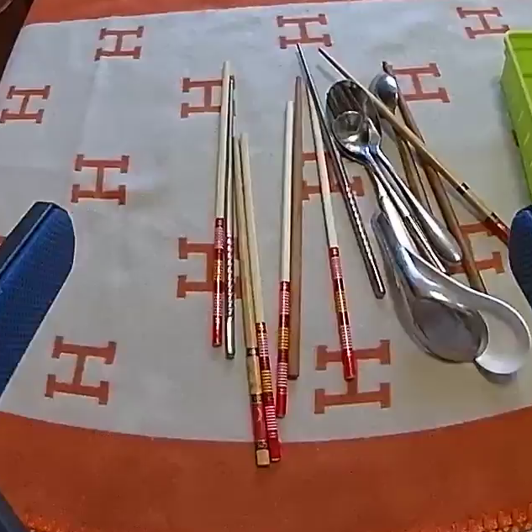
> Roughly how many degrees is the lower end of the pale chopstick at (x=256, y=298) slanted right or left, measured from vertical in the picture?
Right by 6°.
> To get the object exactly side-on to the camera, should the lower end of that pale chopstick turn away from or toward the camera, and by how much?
Turn it away from the camera by 20°.
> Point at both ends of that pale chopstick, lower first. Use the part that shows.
(x=275, y=461) and (x=241, y=133)
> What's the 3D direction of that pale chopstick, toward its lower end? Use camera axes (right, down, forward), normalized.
[0.10, 0.93, -0.36]
